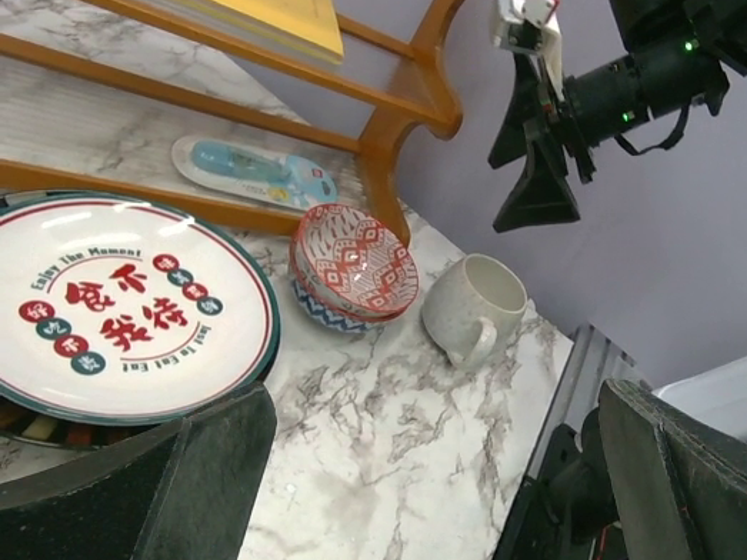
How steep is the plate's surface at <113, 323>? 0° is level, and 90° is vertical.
3 degrees
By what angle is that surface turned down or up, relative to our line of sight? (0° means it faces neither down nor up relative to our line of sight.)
Up by 39 degrees
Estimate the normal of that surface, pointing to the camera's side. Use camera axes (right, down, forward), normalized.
[0.39, -0.68, -0.62]
